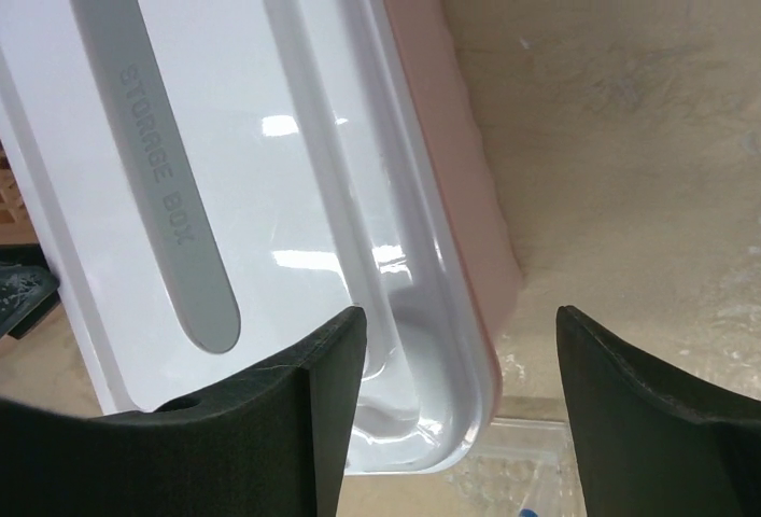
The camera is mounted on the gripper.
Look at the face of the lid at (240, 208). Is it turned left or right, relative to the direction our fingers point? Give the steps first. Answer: Normal (right, down, forward): (-0.50, 0.20, -0.84)
Fingers: (0.11, -0.77, 0.63)
Result: left
